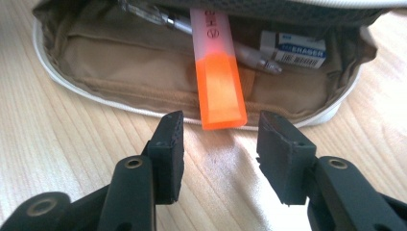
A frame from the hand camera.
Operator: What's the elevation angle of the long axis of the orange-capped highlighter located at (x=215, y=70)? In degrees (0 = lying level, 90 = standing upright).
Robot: 2 degrees
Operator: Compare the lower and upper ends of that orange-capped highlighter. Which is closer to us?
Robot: Lower
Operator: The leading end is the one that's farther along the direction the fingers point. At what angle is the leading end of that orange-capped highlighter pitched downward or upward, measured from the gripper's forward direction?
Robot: 50 degrees up
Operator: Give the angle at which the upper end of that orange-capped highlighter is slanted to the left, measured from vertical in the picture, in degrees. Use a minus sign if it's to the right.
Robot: 8
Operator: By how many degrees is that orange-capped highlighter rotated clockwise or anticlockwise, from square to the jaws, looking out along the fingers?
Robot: 7 degrees anticlockwise
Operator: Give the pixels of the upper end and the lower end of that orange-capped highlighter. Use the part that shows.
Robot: (x=206, y=5) and (x=223, y=128)
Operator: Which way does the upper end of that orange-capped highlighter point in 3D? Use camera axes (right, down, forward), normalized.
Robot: x=-0.09, y=-0.92, z=0.37
